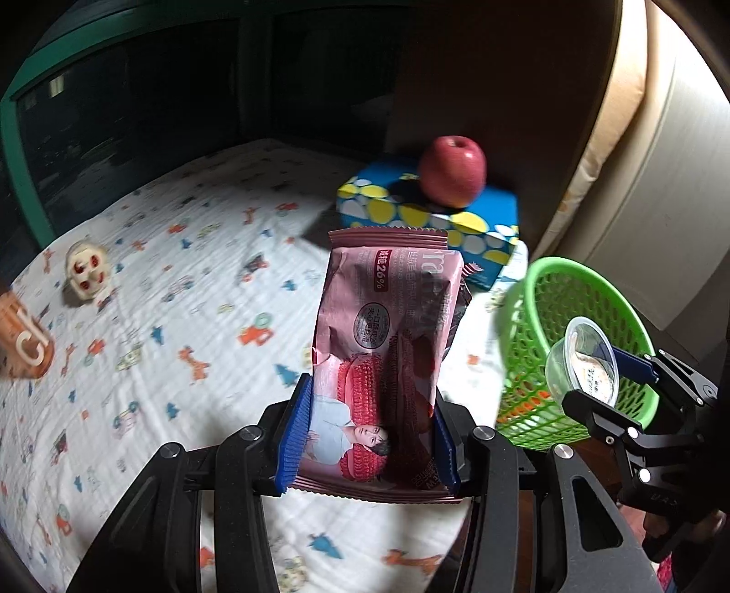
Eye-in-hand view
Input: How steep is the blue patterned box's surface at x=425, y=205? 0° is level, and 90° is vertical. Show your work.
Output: Normal (right, down, forward): x=0.03, y=-0.64, z=-0.77
Up: x=0.07, y=-0.65, z=-0.76
Result: 2°
